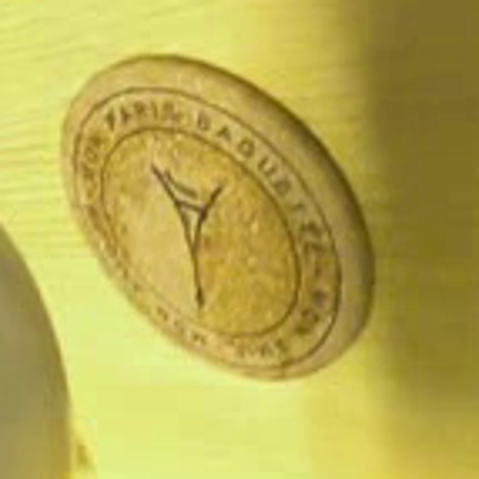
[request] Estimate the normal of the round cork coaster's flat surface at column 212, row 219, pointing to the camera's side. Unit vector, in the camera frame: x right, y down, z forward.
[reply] (-0.56, 0.51, -0.65)
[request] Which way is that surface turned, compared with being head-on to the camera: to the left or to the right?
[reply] To the left.
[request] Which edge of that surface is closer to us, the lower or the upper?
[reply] The upper edge.
